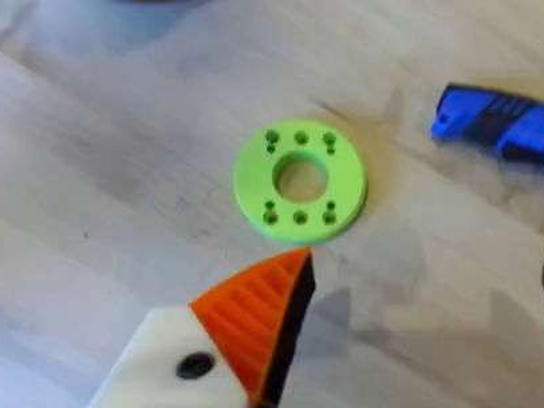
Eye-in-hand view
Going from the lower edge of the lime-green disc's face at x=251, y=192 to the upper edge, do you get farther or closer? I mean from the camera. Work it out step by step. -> Normal (right, down, forward): x=-0.11, y=-0.27, z=-0.96
Result: Farther.
